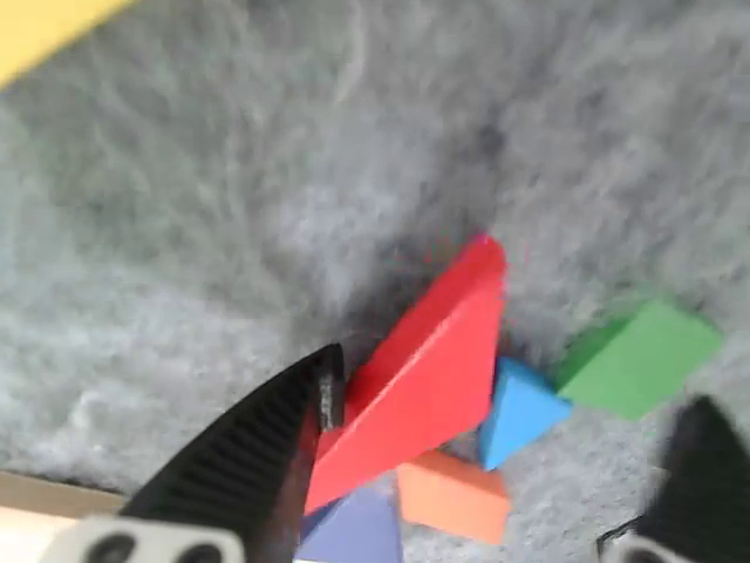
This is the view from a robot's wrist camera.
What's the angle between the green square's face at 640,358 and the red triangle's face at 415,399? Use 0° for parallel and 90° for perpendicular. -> 9°
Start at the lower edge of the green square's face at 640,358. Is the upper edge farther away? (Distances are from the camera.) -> Nope
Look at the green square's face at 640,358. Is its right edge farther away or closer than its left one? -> Farther away
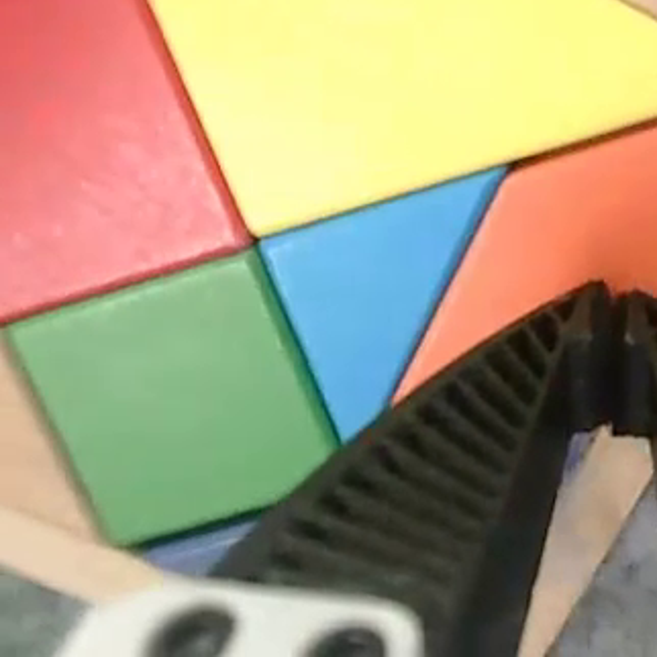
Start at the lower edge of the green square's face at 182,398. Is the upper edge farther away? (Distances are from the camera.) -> Nope
